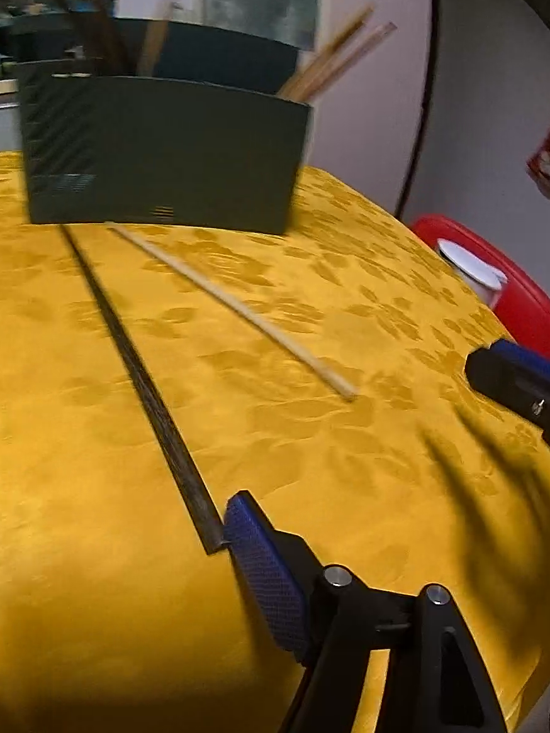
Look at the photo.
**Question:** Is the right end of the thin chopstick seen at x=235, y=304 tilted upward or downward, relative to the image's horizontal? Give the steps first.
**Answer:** Ends: right x=354, y=398; left x=106, y=223
Result: down

